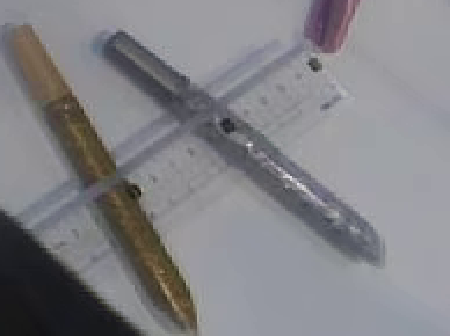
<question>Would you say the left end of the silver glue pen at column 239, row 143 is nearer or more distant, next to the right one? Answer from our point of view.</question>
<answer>Nearer.</answer>
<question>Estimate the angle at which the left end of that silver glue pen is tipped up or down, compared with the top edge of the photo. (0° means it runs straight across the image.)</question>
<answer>39° up.</answer>
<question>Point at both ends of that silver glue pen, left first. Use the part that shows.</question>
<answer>column 110, row 37 and column 383, row 261</answer>
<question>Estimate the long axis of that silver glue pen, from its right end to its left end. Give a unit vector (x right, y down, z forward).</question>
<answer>(-0.72, -0.64, -0.25)</answer>
